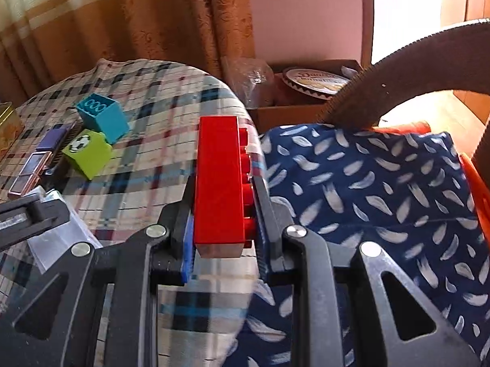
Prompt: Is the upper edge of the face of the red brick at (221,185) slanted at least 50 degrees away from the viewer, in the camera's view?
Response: No

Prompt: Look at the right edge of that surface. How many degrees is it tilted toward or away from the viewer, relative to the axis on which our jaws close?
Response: Toward by 2 degrees

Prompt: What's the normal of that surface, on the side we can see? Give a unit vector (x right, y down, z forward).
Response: (0.04, -0.50, -0.86)

